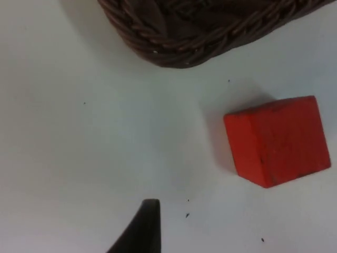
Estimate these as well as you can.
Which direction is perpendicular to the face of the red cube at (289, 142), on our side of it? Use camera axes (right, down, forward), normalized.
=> (0.16, -0.02, -0.99)
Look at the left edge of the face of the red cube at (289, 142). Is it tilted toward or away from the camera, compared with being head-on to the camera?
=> Toward.
